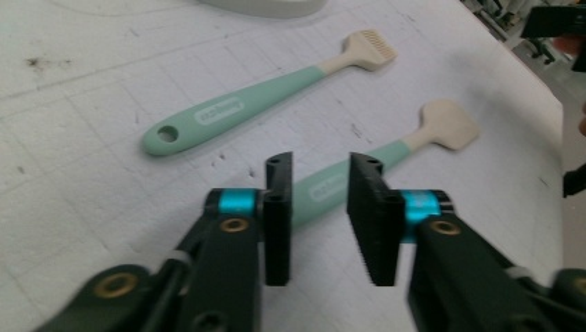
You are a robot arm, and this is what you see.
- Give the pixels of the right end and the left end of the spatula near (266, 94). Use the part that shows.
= (389, 36) and (145, 151)
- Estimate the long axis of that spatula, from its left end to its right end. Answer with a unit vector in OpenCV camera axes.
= (0.60, -0.47, 0.65)
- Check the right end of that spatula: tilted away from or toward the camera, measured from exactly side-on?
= Away
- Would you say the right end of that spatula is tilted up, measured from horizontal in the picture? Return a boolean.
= True
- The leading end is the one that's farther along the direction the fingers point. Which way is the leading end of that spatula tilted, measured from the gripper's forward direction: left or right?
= Right
